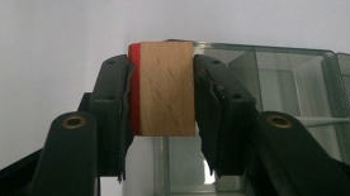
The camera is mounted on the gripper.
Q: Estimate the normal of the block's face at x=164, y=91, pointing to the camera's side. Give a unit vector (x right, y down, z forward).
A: [0.13, -0.10, -0.99]
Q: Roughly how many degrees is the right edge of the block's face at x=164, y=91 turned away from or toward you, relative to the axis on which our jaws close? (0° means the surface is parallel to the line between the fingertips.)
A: Toward by 1°.
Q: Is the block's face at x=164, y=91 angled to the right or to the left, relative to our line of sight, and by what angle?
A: Right by 5°.
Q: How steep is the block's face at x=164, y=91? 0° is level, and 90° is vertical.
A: 11°.
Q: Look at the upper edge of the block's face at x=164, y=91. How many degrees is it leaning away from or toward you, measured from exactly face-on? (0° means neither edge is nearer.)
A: Away by 7°.
